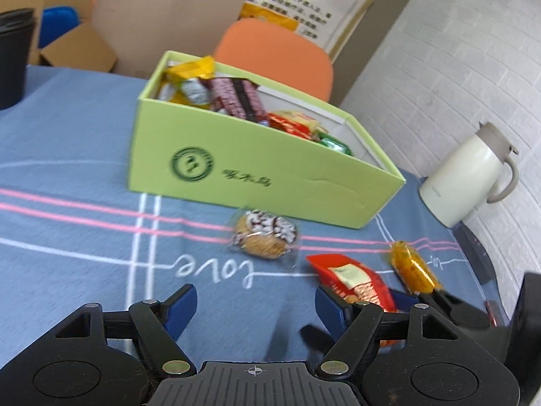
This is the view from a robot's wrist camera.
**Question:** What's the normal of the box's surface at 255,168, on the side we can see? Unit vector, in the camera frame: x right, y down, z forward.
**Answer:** [0.20, 0.70, -0.68]

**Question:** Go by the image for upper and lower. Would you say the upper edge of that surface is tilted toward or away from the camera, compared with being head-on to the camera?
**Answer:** toward the camera

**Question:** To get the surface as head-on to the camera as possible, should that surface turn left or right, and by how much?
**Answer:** turn it 12° left

